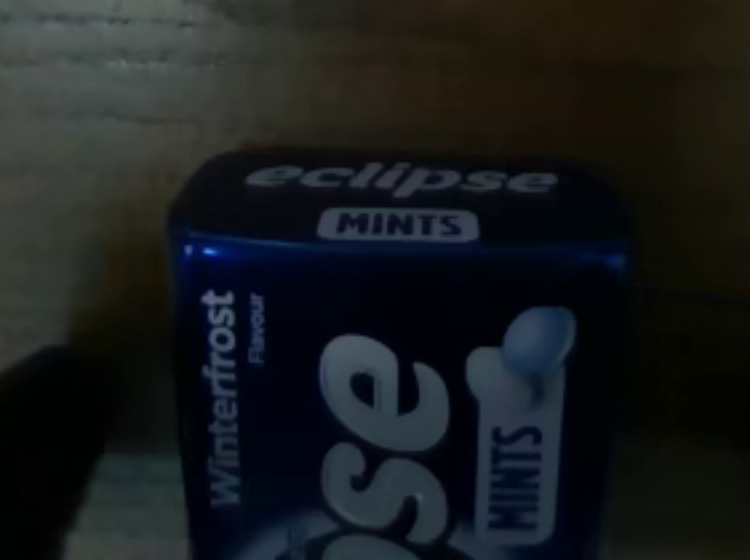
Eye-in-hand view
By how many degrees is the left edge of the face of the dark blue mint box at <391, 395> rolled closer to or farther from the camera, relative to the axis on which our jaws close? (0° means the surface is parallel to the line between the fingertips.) 0°
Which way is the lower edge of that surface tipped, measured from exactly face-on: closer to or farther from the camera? farther
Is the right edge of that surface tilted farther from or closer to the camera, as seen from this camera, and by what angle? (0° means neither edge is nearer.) closer by 4°
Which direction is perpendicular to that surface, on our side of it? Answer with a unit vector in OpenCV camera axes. [-0.09, 0.42, -0.90]
